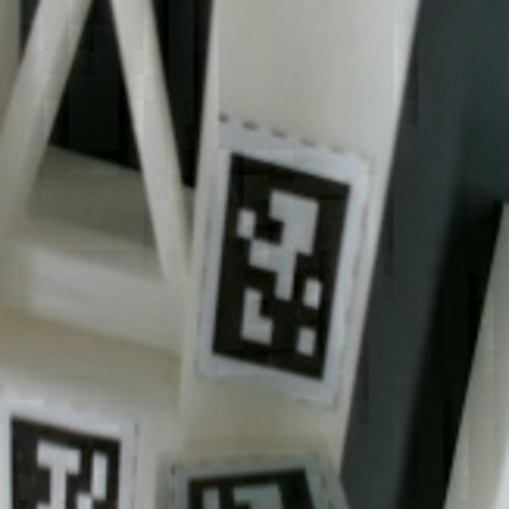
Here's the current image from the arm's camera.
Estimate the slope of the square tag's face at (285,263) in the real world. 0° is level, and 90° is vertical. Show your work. Normal (right, down, forward): [0.03, 0.25, -0.97]
Up: [0.07, 0.28, -0.96]
Result: 3 deg
